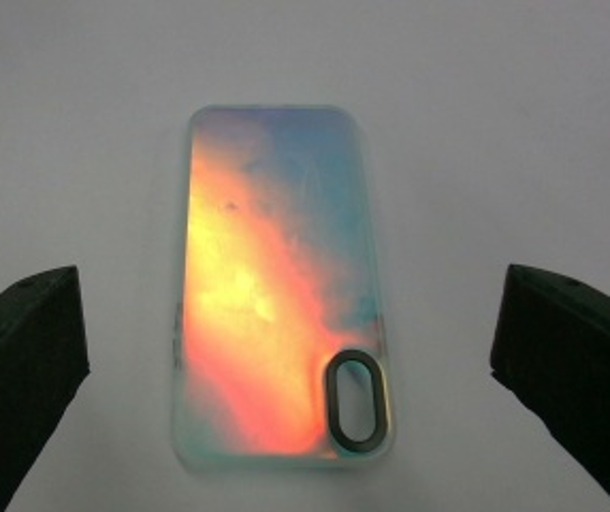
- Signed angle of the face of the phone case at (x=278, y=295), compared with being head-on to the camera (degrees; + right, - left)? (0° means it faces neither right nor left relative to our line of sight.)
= 5
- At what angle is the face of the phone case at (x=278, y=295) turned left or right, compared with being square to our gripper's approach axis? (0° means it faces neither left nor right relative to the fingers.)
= right by 1 degree
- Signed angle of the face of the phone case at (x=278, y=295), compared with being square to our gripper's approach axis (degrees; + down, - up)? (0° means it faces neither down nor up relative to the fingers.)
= -41
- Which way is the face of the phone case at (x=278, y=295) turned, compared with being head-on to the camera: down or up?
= up
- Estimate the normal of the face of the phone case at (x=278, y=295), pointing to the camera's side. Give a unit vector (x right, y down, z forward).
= (0.13, -0.39, -0.91)
